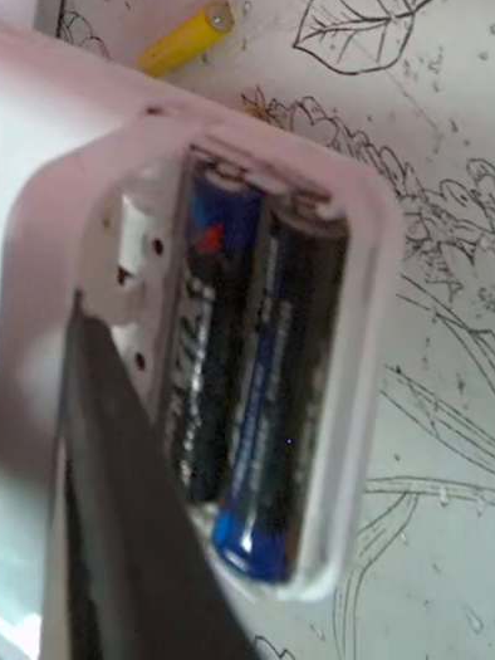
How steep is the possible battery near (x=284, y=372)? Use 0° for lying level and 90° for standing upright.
10°
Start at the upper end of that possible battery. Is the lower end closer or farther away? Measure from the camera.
Farther away
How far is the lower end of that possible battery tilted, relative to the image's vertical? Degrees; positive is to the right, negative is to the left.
-8
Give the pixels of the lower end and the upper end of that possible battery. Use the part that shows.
(x=255, y=580) and (x=308, y=193)
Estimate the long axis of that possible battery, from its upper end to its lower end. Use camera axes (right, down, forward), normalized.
x=-0.19, y=0.90, z=0.39
